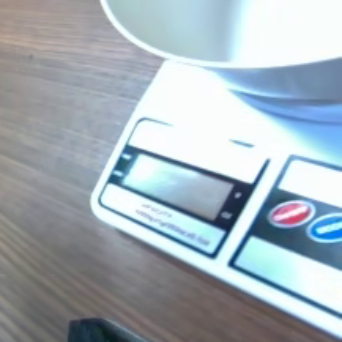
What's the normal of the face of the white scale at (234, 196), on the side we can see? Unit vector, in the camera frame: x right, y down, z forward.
(-0.45, -0.26, -0.86)
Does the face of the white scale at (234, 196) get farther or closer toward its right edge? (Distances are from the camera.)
closer
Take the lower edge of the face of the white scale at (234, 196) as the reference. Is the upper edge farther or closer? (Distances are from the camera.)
farther
